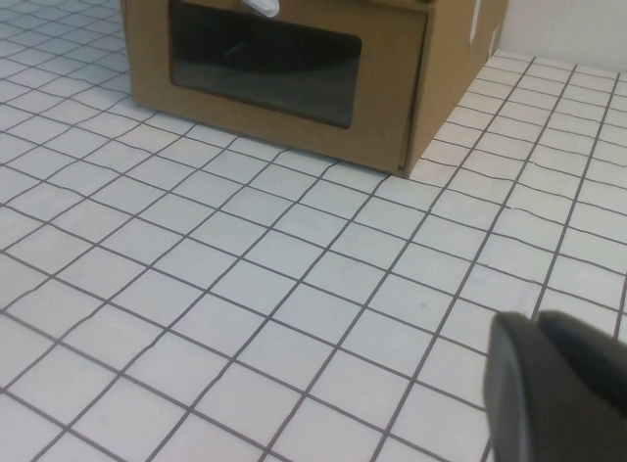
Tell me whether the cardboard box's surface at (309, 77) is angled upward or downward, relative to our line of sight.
Down.

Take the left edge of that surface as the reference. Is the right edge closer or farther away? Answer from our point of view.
Closer.

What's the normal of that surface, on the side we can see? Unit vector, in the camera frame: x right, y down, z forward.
(-0.45, 0.47, -0.76)

